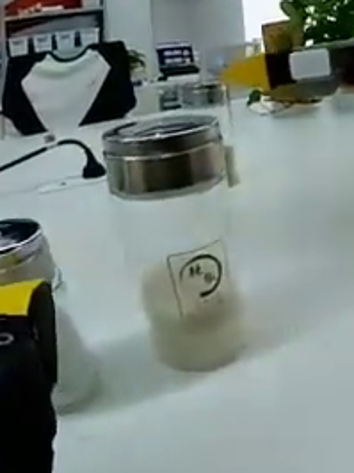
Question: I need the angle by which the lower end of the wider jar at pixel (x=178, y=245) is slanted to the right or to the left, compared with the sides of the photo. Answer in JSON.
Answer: {"direction": "right", "degrees": 12}

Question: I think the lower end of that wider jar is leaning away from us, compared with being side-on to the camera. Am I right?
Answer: yes

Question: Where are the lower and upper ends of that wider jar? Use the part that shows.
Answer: (x=208, y=369) and (x=157, y=117)

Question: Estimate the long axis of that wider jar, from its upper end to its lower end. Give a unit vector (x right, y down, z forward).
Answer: x=0.17, y=0.91, z=0.38

